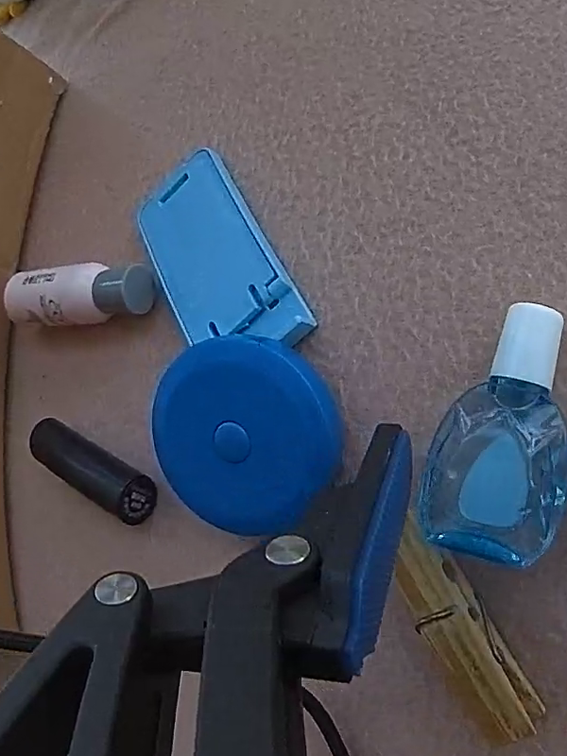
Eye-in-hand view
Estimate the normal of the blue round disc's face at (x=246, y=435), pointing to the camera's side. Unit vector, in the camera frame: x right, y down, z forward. [-0.36, 0.12, -0.93]
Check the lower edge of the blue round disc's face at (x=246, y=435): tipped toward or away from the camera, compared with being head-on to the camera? Away.
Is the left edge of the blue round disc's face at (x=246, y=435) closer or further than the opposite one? Further.
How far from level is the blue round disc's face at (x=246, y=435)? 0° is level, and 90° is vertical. 18°.
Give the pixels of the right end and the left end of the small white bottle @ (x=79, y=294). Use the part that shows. (x=155, y=289) and (x=3, y=300)
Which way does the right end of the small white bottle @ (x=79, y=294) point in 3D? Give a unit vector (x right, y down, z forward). [0.90, -0.01, -0.44]
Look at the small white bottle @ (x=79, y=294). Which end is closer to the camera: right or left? Right.
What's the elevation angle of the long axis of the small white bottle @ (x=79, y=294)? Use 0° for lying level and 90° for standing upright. 6°.
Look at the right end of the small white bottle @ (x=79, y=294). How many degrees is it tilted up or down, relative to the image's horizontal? 4° up.
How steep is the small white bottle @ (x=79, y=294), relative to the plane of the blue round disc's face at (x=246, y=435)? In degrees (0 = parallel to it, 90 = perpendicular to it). 5°.
